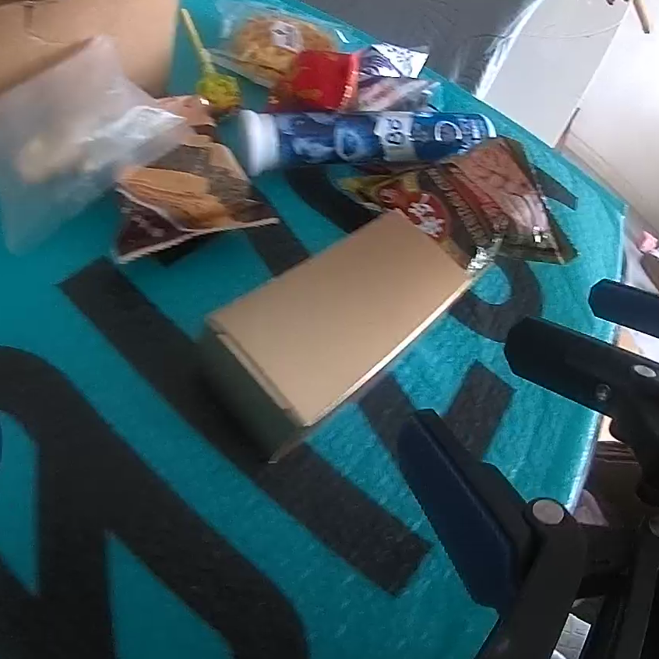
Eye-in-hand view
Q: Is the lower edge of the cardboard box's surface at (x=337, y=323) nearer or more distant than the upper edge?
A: nearer
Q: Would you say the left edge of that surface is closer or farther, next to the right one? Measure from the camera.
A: closer
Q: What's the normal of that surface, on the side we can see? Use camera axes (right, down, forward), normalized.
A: [0.34, -0.51, -0.79]
